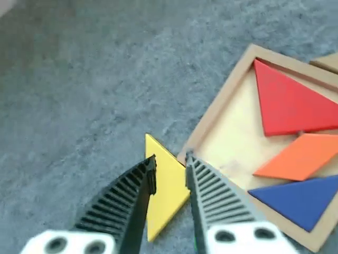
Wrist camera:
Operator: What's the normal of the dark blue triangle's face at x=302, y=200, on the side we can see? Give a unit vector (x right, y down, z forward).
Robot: (-0.36, -0.22, -0.91)
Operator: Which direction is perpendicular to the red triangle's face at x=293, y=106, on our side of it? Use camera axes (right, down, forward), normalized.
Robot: (-0.37, -0.22, -0.90)
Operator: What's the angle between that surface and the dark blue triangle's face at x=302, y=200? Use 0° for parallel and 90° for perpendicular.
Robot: 1 degree
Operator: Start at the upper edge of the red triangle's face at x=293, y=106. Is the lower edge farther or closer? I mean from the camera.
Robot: closer
